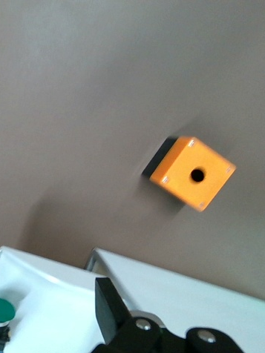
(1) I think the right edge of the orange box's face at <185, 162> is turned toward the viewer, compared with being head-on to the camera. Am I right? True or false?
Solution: false
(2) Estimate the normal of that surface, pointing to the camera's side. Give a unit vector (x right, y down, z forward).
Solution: [0.36, 0.18, -0.92]
